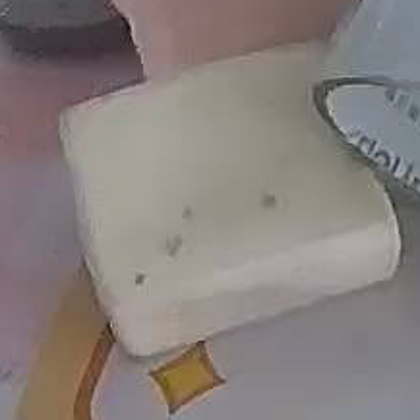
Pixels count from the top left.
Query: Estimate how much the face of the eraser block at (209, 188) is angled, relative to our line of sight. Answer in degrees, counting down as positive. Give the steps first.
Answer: Normal (right, down, forward): x=-0.09, y=-0.39, z=-0.92
Result: -24
